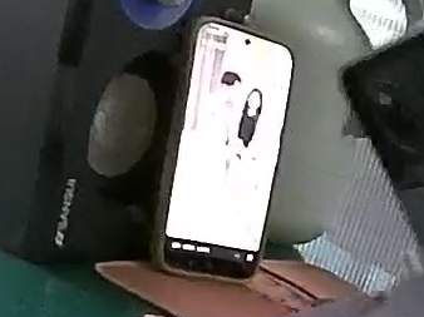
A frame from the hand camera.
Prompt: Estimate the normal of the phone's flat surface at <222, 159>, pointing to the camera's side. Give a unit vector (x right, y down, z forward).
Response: x=0.60, y=0.14, z=-0.79

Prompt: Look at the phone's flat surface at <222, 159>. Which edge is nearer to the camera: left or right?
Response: The left edge

